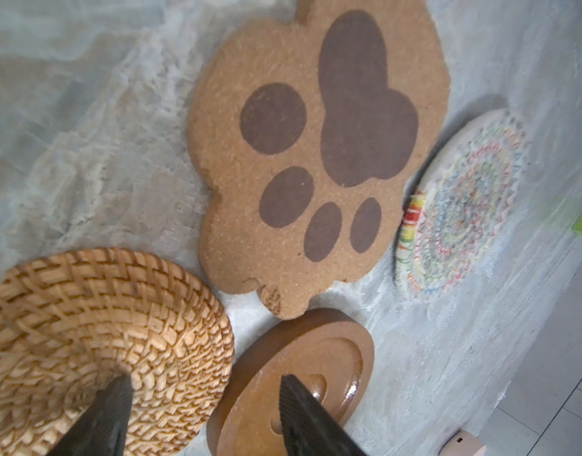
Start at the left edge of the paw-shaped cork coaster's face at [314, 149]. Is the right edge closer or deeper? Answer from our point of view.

Deeper.

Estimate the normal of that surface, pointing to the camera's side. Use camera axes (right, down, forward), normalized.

(0.64, 0.29, -0.71)

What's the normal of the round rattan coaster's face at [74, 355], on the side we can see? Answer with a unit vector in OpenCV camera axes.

(0.62, 0.30, -0.73)

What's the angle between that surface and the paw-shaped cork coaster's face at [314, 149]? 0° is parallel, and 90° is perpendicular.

1°.

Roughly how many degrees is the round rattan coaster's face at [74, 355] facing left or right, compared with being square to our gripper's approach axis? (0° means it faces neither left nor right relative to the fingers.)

22° right.

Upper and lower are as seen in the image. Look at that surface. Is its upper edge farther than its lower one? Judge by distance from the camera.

No.

